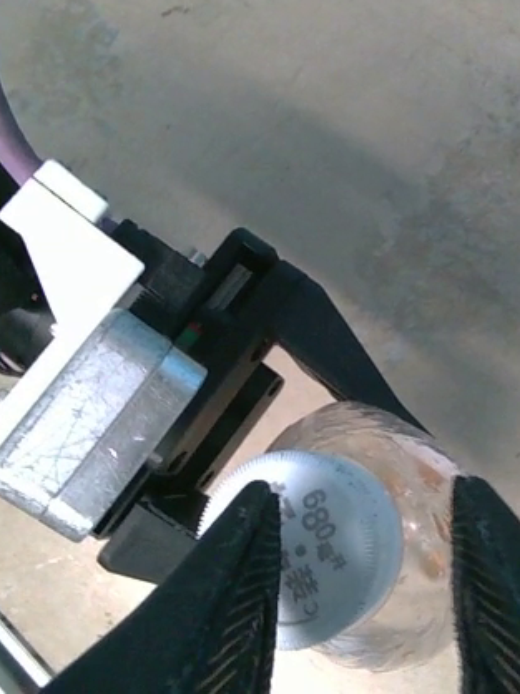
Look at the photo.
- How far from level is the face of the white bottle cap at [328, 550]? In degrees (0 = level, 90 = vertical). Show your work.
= Normal (right, down, forward): [-0.18, -0.23, -0.96]
Up: [-0.34, -0.20, -0.92]
Result: 9 degrees
